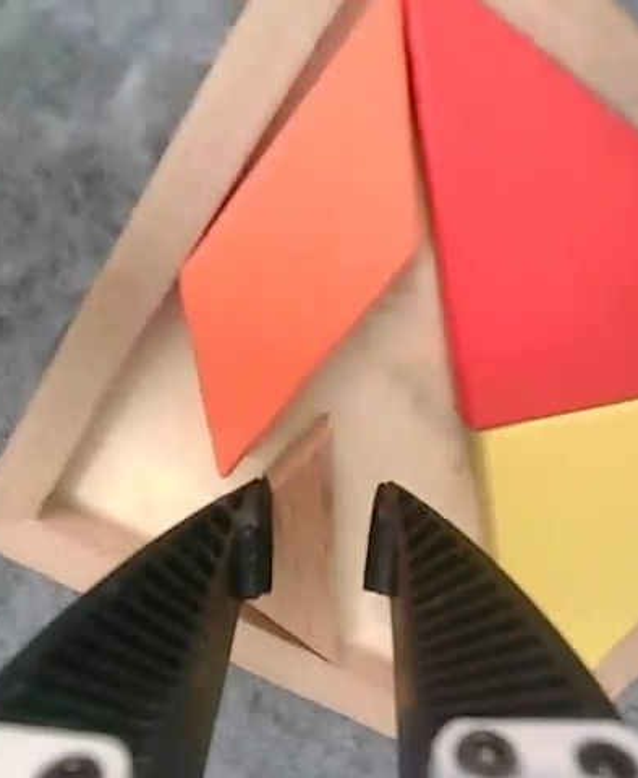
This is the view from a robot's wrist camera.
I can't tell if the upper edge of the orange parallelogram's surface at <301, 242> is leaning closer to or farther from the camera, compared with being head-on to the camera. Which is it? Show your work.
Normal (right, down, forward): [-0.05, 0.33, -0.94]
Result: Closer
